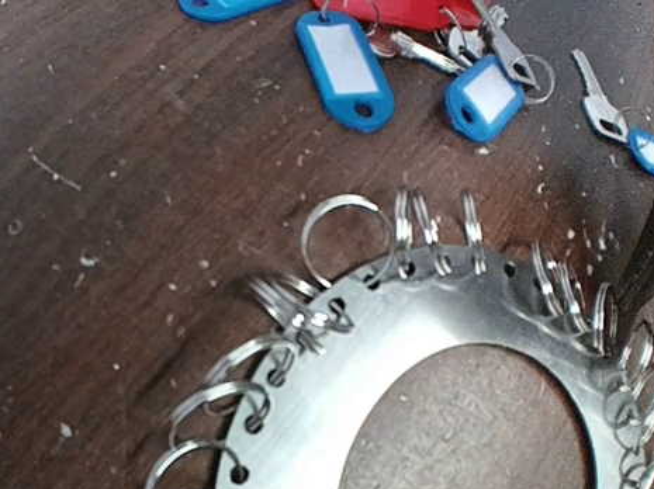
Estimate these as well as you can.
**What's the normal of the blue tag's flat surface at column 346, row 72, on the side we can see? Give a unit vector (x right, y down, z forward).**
x=0.23, y=-0.33, z=-0.91

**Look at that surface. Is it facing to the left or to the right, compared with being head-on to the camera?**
Right.

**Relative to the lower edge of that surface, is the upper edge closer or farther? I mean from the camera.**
Farther.

